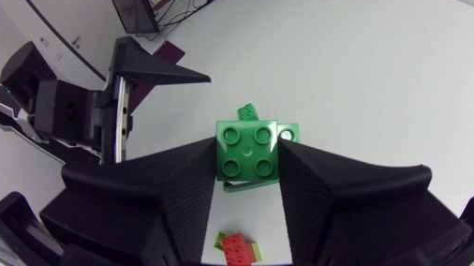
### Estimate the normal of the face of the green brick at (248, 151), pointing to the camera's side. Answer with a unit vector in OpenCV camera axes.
x=0.03, y=0.01, z=-1.00

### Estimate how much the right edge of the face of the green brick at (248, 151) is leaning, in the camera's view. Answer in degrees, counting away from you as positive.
5

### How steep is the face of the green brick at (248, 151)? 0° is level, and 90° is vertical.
42 deg

